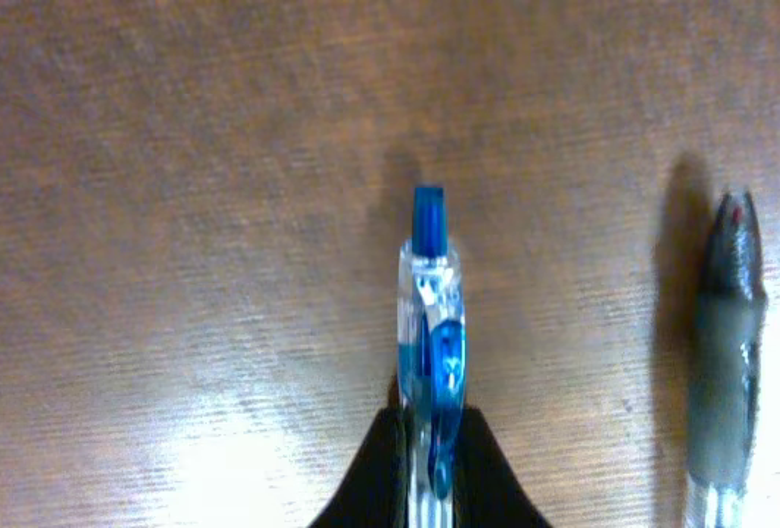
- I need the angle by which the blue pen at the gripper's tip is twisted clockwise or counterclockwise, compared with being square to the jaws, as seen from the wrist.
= CCW by 1 deg
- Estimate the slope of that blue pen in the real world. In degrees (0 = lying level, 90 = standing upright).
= 15 deg
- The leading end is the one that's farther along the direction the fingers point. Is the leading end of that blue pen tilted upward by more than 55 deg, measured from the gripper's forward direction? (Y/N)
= Y
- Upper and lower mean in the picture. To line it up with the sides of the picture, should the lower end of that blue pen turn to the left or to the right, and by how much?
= turn it left by 1 deg
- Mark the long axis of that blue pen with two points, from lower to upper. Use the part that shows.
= 434,527 and 429,186
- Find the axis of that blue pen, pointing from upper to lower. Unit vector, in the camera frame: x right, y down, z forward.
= (0.02, 1.00, 0.06)
